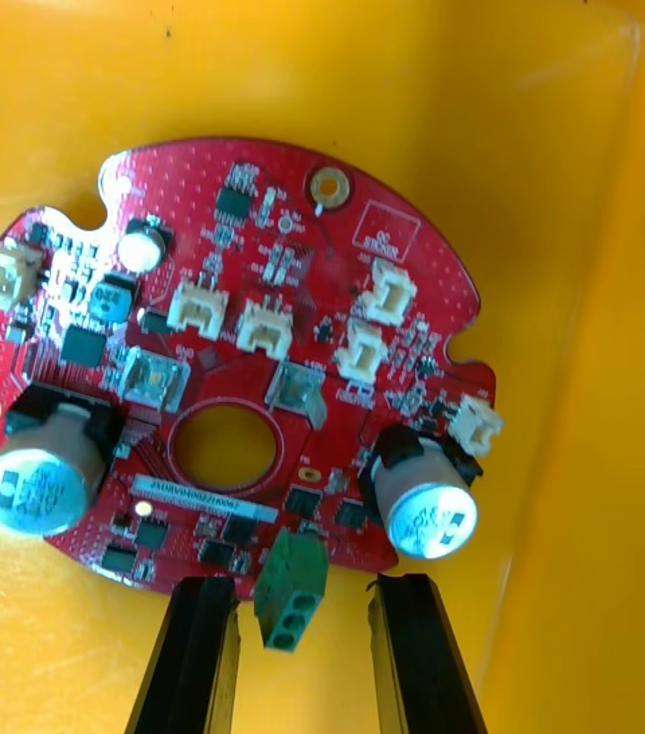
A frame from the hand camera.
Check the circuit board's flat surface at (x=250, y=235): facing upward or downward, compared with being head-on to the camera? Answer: downward
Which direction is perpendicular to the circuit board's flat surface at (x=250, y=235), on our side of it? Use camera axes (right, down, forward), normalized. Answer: x=0.13, y=0.41, z=-0.90
